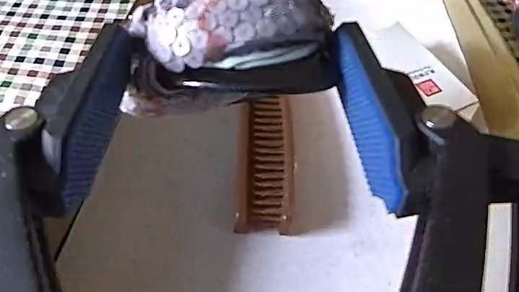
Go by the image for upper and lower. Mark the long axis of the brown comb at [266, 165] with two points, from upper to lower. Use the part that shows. [269, 96] and [262, 233]
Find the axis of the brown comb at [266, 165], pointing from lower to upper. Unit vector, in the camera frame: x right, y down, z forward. (0.04, -0.79, 0.61)
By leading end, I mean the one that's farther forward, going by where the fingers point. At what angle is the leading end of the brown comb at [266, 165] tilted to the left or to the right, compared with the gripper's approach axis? to the right by 6 degrees
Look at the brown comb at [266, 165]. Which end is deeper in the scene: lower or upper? the upper end
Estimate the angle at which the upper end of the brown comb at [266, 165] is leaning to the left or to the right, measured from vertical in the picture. to the right by 3 degrees
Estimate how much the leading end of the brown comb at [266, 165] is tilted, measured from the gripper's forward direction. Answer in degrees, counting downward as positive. -8
